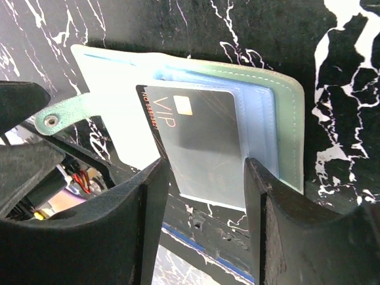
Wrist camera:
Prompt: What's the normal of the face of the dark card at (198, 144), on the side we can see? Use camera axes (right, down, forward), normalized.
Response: (-0.43, 0.64, -0.63)

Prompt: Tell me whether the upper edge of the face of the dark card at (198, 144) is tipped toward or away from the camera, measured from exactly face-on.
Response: Toward the camera

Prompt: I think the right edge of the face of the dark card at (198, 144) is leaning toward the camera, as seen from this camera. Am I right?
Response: Yes

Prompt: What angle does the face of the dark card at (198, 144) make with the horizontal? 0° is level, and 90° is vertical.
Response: 11 deg

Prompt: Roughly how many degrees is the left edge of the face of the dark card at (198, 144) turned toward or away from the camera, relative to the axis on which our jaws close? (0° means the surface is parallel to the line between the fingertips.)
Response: 22 deg away from the camera

